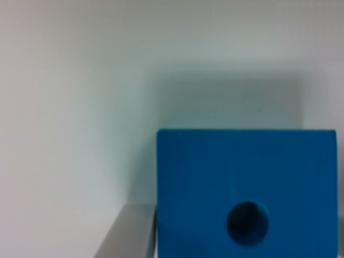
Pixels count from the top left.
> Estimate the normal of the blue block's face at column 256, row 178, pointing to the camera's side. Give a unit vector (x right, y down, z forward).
x=0.02, y=0.00, z=-1.00
